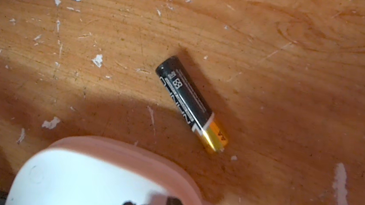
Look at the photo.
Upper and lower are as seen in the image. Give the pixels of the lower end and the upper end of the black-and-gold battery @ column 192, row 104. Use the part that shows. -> column 222, row 151 and column 164, row 61
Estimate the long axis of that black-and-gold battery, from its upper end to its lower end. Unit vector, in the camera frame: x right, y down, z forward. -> [0.56, 0.82, -0.07]
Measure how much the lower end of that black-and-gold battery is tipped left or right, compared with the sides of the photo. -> 33° right
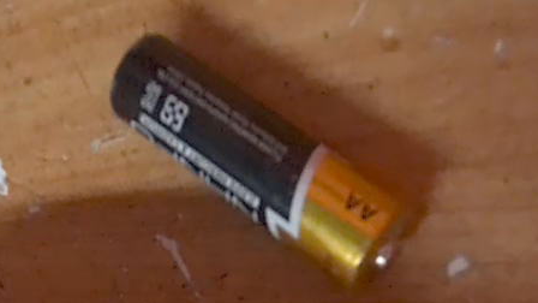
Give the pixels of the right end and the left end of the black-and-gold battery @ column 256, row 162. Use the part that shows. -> column 390, row 259 and column 119, row 63
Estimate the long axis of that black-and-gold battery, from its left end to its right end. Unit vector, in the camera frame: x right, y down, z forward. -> [0.77, 0.50, -0.40]
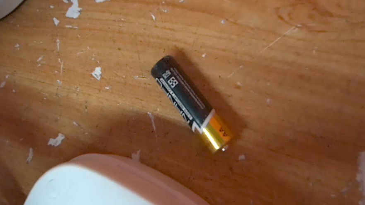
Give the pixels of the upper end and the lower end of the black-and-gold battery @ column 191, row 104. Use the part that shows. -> column 156, row 63 and column 227, row 147
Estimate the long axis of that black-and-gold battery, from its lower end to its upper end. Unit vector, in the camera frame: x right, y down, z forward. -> [-0.64, -0.73, 0.23]
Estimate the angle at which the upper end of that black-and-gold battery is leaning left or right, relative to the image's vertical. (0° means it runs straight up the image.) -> 40° left
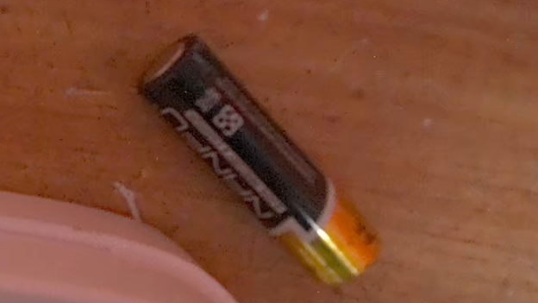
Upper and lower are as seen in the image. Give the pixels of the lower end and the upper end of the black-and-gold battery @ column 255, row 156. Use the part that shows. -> column 361, row 273 and column 163, row 55
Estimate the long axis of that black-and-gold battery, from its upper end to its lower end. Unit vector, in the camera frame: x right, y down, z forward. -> [0.60, 0.68, 0.41]
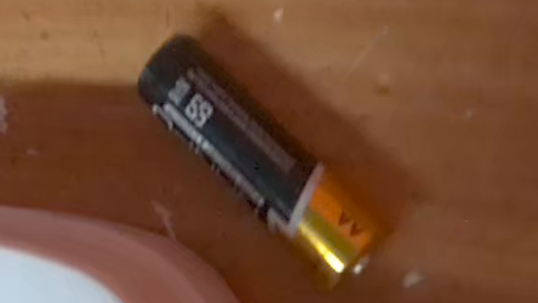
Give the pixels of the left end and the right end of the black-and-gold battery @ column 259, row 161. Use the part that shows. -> column 150, row 58 and column 367, row 263
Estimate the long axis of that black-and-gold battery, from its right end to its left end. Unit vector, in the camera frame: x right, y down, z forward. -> [-0.73, -0.64, 0.23]
